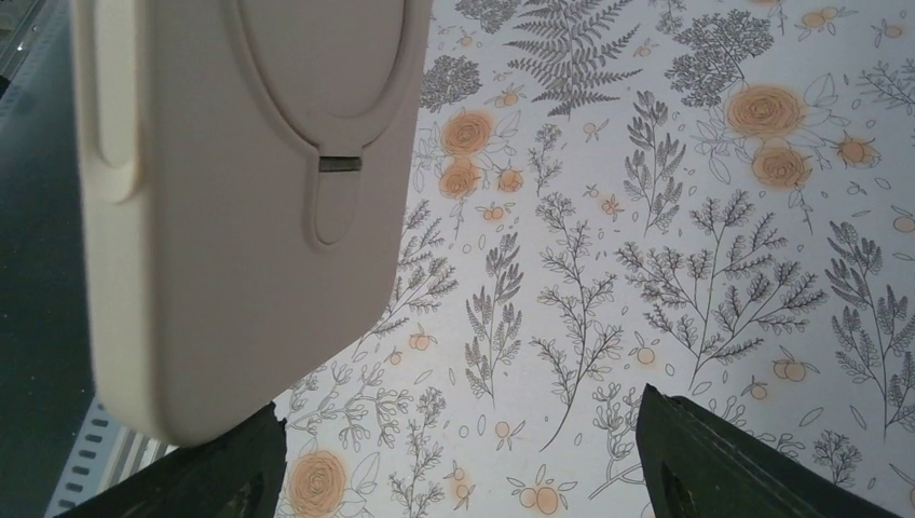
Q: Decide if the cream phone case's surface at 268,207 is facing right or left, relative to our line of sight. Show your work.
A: Normal (right, down, forward): x=0.92, y=0.24, z=-0.30
Result: Right
